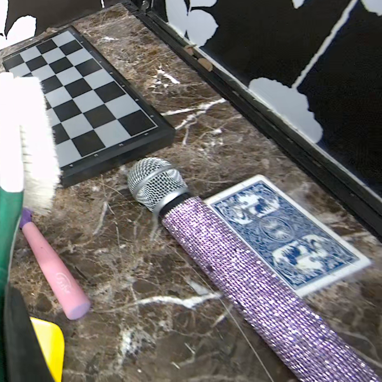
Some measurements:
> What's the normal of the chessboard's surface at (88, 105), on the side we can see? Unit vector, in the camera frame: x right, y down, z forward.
[0.20, -0.51, -0.84]
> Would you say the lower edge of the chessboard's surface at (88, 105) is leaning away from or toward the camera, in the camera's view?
Toward the camera.
